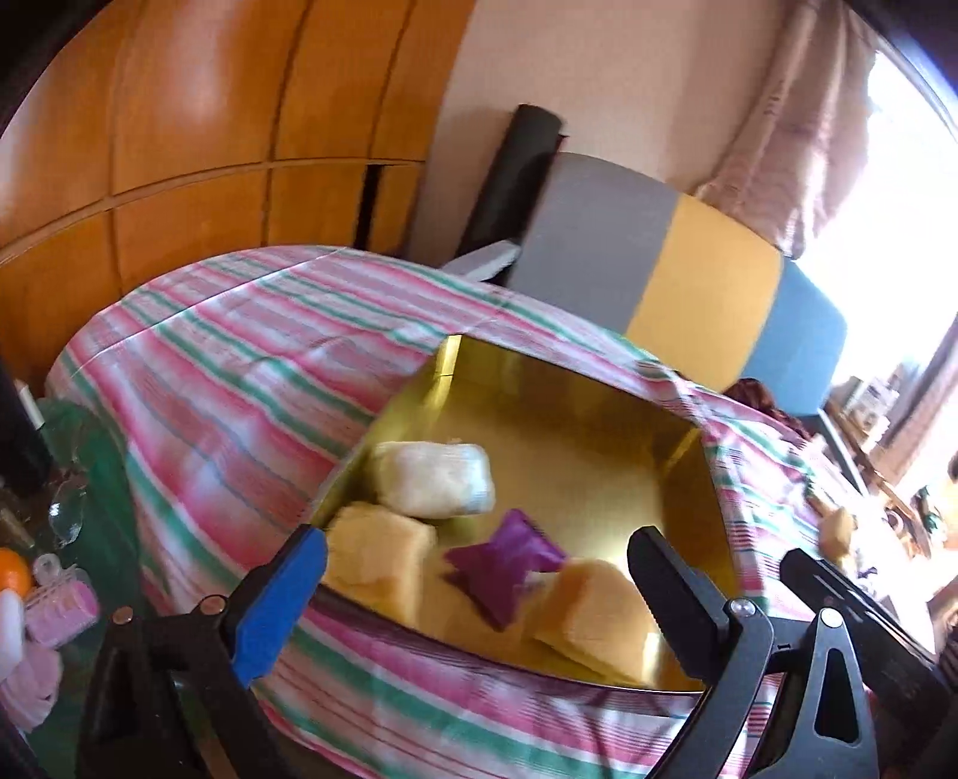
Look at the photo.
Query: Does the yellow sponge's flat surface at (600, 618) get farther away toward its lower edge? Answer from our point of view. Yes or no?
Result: No
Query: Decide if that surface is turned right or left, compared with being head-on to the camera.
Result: Right
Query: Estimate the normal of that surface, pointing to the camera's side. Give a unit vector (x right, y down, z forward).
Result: x=0.22, y=-0.78, z=-0.58
